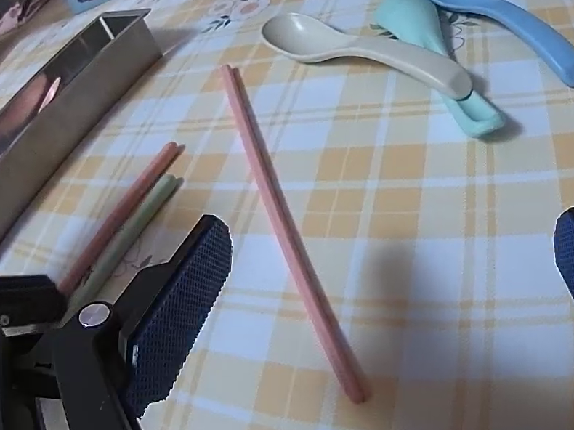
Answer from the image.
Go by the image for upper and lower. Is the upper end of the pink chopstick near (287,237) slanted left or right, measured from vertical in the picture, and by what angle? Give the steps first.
Ends: upper (226,64); lower (363,402)
Result: 22 degrees left
